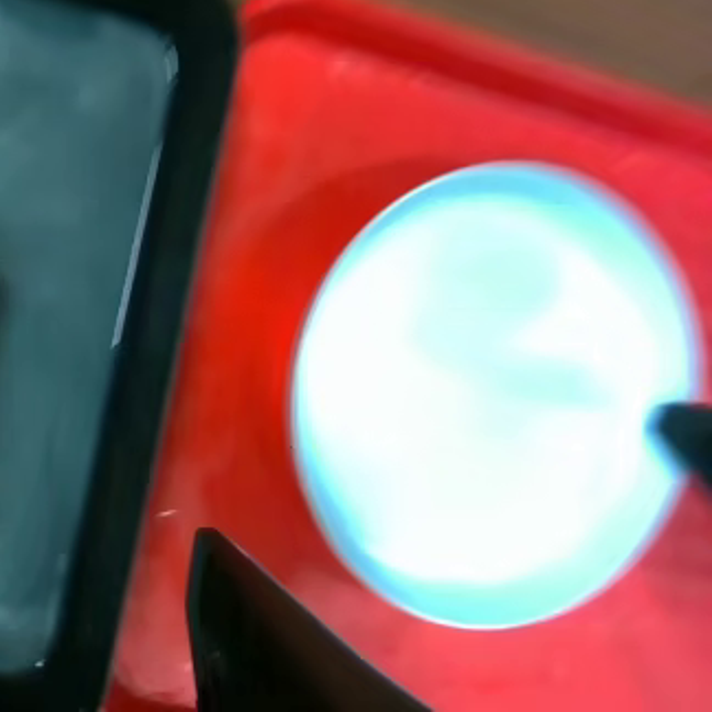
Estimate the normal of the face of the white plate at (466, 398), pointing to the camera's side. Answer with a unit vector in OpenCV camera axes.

x=0.57, y=0.07, z=-0.82

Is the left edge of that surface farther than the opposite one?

No

